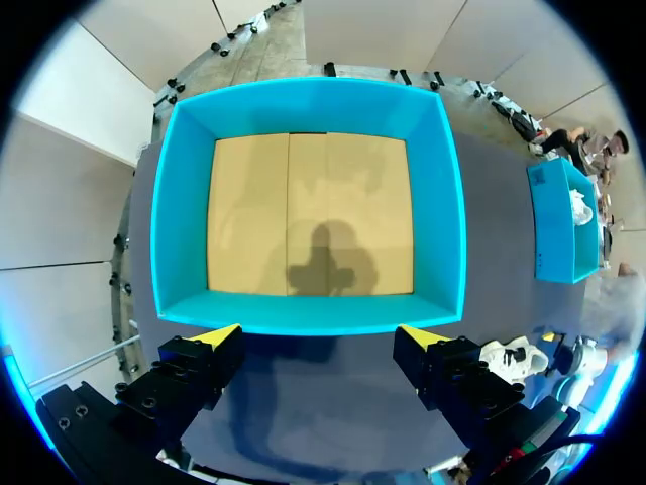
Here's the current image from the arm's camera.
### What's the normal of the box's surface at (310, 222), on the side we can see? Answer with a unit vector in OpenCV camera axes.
(0.02, -0.03, -1.00)

